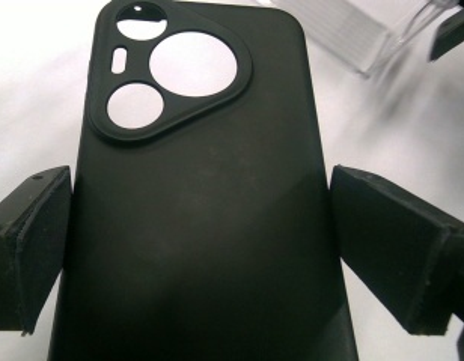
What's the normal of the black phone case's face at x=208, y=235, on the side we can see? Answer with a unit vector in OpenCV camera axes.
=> [0.19, -0.32, -0.93]
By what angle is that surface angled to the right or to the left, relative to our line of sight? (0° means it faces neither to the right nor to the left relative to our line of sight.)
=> right by 7 deg
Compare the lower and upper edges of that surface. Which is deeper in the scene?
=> upper
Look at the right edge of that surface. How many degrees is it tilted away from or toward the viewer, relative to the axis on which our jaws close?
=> 0 deg
